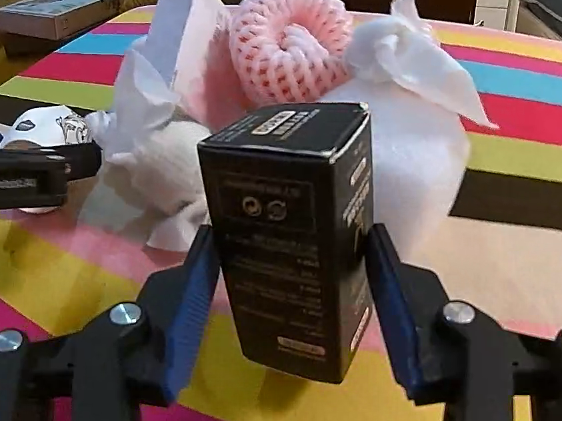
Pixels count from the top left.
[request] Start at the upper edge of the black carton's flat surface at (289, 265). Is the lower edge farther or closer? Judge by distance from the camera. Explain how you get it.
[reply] Normal (right, down, forward): [-0.42, 0.47, -0.77]
Result: farther
